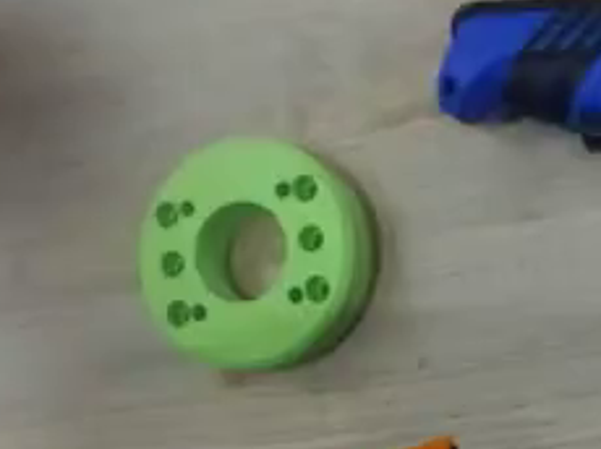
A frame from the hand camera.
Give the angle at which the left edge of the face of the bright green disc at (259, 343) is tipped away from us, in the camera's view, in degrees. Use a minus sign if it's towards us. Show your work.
Normal (right, down, forward): (-0.51, -0.19, -0.84)
Result: 33

